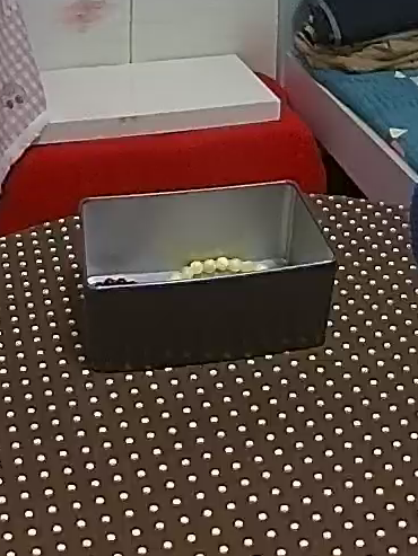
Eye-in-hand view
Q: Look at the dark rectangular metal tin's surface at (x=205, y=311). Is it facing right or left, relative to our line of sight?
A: Right
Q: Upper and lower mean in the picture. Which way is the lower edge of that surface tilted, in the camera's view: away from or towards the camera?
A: Away from the camera
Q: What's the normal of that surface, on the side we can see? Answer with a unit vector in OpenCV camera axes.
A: (0.20, 0.61, -0.77)
